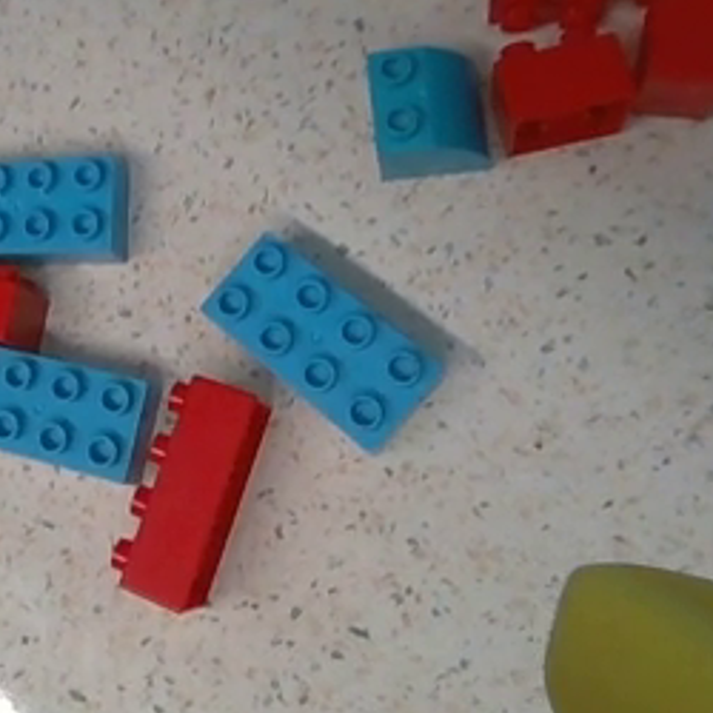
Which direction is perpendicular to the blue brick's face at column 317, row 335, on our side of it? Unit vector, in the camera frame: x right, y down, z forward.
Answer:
[-0.07, -0.15, -0.99]
